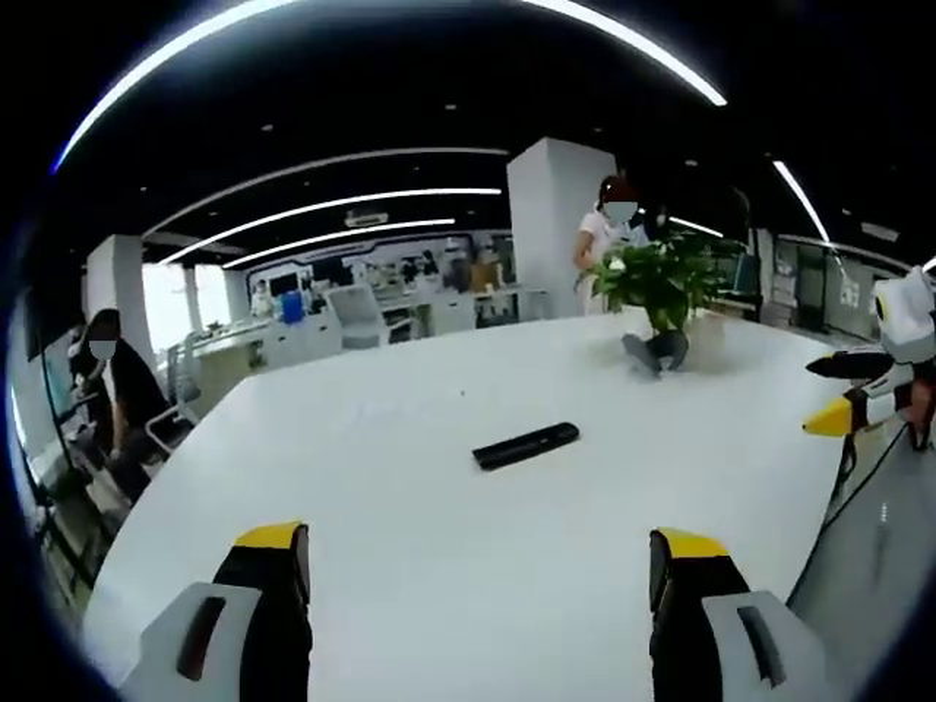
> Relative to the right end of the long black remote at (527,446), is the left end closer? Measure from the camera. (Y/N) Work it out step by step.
Ends: left (476,463); right (577,428)
Axis, right to left (right, down, forward): [-0.94, 0.19, -0.30]
Result: Y
